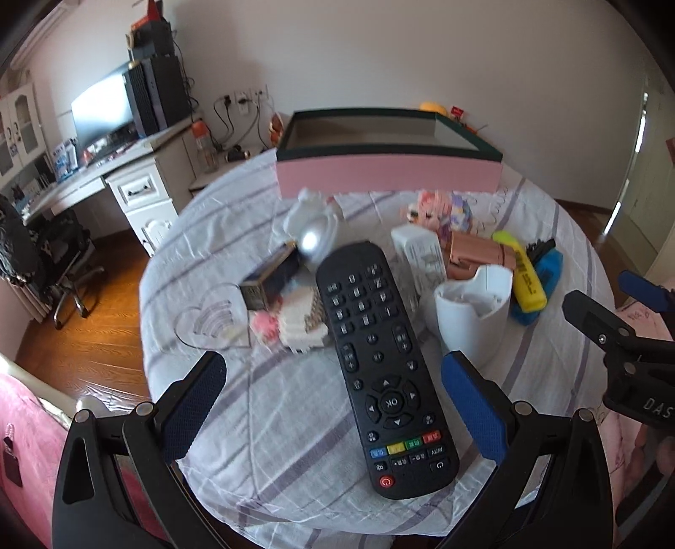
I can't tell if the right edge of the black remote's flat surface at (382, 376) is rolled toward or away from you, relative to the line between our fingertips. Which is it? Toward me.
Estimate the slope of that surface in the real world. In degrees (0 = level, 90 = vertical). 13°.
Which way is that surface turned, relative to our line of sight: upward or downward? Upward.
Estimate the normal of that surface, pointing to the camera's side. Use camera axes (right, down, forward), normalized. (-0.23, -0.56, -0.80)
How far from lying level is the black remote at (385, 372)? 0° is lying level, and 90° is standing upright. 5°.
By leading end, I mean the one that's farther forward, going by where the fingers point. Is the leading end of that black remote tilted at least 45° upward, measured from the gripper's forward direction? No.
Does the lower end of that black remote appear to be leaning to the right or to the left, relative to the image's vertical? To the right.
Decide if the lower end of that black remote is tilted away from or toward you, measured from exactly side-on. Toward me.
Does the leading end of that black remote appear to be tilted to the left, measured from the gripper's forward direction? Yes.
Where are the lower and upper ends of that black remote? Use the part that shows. (422, 496) and (344, 245)
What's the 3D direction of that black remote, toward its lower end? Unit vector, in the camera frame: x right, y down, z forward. (0.22, 0.77, -0.60)
